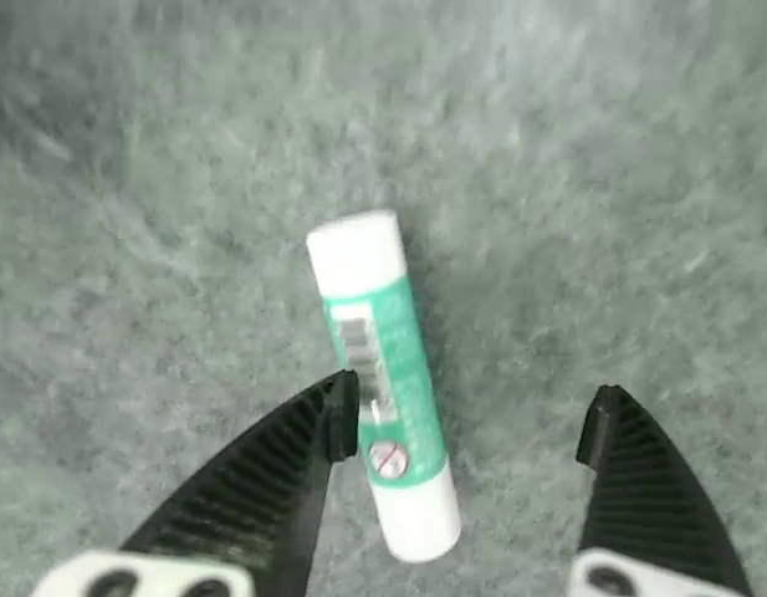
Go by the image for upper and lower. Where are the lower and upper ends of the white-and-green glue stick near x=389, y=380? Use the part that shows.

x=434, y=558 and x=347, y=216

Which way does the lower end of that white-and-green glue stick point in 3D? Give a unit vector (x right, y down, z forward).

x=0.22, y=0.90, z=0.38

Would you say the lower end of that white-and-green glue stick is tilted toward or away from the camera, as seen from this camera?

away

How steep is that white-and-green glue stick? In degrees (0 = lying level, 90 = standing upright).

9°

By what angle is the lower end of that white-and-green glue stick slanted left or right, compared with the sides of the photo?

14° right

